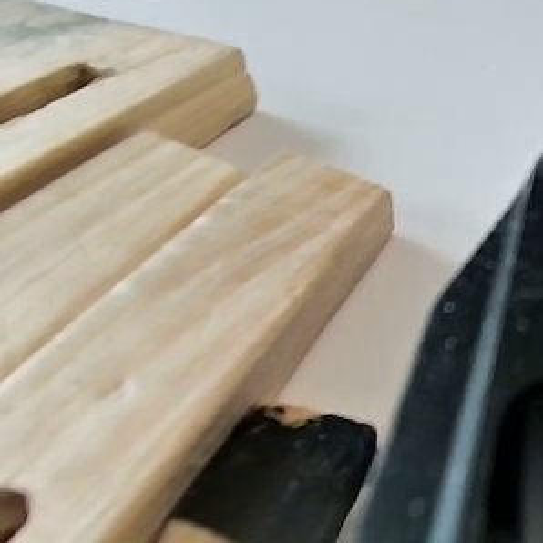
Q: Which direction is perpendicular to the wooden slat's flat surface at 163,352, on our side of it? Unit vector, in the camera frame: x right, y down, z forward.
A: (-0.10, -0.70, -0.70)
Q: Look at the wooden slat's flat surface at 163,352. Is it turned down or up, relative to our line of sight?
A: Up
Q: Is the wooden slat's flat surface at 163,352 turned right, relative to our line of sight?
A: No
